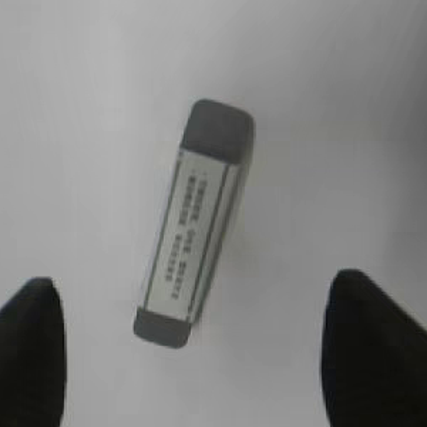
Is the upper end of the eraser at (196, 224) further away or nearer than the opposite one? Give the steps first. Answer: Ends: upper (231, 106); lower (160, 344)
Axis, lower to upper (right, down, forward): [0.28, -0.91, -0.32]
Result: nearer
